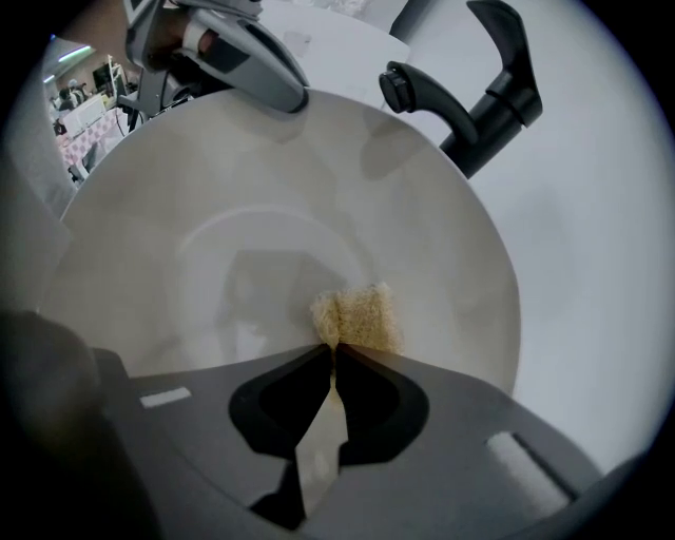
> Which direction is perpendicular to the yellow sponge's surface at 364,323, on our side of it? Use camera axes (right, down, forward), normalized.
[0.05, -0.24, -0.97]
